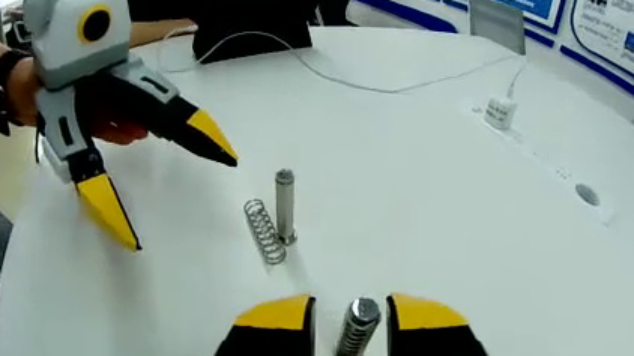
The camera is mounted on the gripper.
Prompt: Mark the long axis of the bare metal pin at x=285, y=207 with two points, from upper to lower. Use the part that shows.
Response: x=284, y=169 and x=286, y=245

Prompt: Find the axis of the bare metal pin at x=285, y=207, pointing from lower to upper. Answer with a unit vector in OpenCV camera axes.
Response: x=0.06, y=-0.76, z=-0.65

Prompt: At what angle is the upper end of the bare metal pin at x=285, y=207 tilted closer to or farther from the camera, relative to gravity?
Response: 1 deg closer

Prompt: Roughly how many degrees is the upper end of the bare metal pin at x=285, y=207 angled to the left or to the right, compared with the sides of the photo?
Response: 2 deg left

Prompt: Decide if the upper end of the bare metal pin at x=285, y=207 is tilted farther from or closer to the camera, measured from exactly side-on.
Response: Closer

